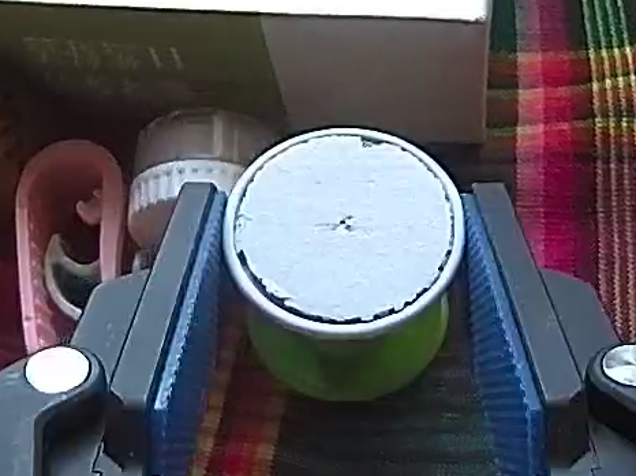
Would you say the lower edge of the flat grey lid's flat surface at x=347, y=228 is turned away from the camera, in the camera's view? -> no
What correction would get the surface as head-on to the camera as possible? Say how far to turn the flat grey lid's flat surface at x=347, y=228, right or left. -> turn it 3° right
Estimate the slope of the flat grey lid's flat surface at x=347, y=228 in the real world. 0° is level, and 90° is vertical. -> 4°
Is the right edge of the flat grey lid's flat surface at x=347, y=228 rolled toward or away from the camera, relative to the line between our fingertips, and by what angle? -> 3° toward
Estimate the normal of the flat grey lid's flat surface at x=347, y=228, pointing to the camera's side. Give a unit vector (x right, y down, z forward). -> (-0.07, -0.45, -0.89)
